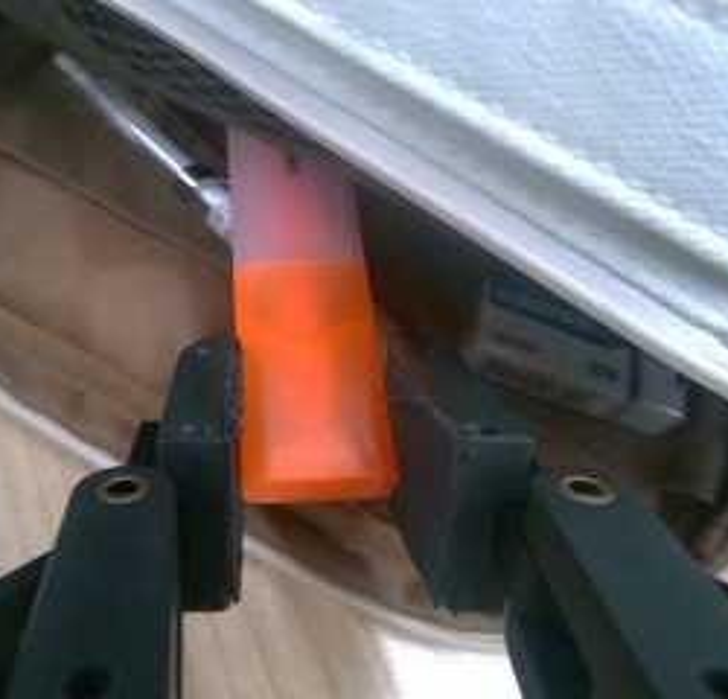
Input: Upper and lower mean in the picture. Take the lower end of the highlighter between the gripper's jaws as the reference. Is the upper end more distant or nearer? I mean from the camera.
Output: More distant
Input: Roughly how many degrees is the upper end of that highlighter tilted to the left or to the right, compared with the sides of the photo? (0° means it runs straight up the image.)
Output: 5° left
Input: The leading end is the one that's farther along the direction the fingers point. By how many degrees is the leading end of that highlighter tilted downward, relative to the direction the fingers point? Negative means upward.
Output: -41
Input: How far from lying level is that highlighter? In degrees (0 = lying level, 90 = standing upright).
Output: 10°
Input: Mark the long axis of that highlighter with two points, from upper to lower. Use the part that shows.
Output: (287, 122) and (323, 501)
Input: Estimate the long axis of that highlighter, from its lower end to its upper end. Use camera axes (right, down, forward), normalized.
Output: [-0.12, -0.86, 0.50]
